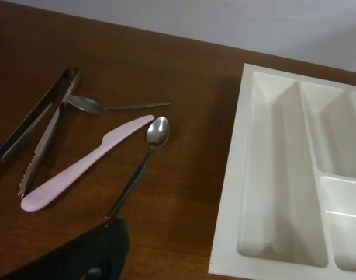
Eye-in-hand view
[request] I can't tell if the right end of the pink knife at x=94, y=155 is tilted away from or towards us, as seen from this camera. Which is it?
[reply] Away from us
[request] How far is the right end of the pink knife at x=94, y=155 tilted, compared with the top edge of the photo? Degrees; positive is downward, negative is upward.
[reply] -39
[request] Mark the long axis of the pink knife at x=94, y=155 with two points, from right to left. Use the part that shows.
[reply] x=148, y=111 and x=25, y=210
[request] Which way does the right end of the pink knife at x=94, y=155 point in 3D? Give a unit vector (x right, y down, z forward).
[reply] (0.49, -0.57, 0.66)
